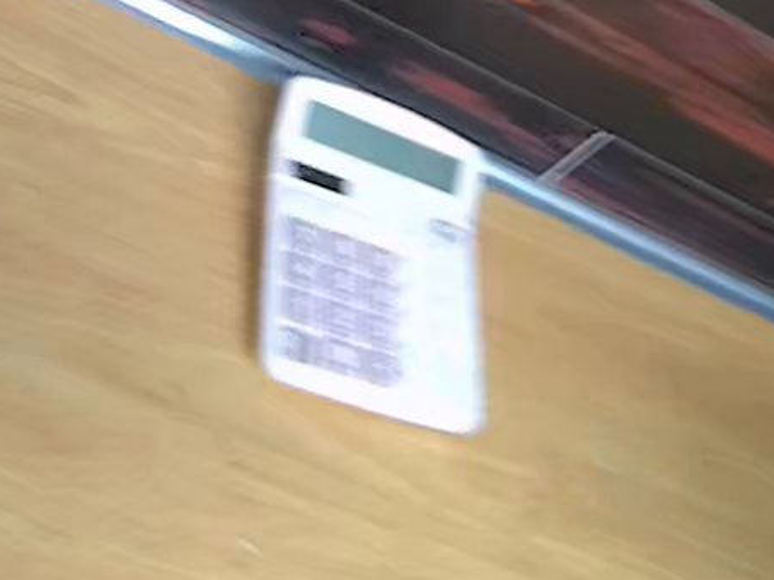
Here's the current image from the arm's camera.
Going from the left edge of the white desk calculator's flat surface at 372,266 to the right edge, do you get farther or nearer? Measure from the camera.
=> Farther
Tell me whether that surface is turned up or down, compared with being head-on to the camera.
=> Up
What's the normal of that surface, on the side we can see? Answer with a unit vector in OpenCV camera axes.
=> [0.56, -0.39, -0.73]
